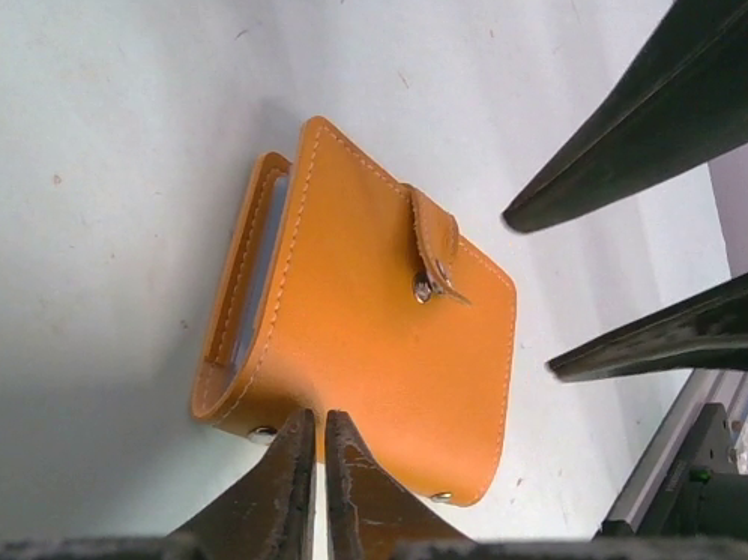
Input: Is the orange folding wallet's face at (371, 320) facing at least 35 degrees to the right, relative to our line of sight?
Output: yes
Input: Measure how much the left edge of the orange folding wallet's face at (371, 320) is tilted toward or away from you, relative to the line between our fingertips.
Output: toward by 44 degrees
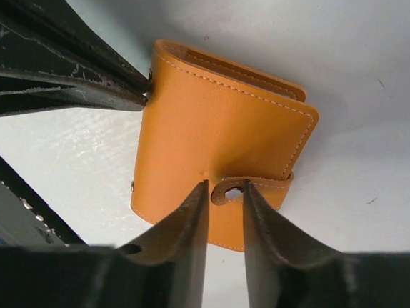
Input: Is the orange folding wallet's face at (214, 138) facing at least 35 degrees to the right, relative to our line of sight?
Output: no
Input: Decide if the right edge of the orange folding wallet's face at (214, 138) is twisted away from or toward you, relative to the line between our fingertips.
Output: toward
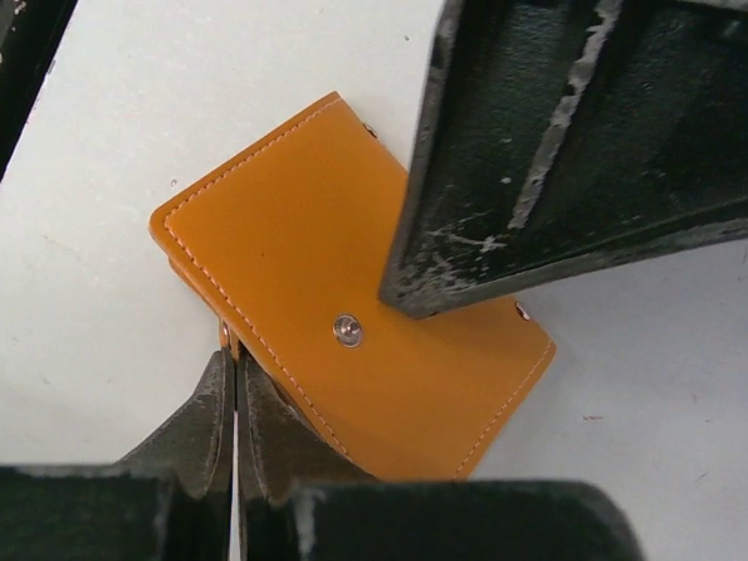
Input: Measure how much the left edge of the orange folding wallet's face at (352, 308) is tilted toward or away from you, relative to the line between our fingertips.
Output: toward by 21 degrees
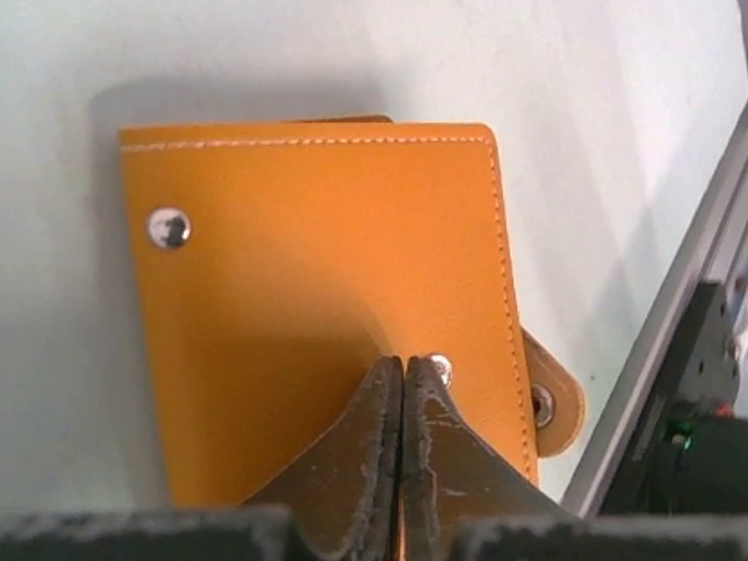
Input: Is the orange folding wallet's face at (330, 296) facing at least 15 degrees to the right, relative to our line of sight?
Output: yes
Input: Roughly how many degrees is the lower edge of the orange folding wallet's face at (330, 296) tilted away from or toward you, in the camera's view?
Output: away by 5 degrees
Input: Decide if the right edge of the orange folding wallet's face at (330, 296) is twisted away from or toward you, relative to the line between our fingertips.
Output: away
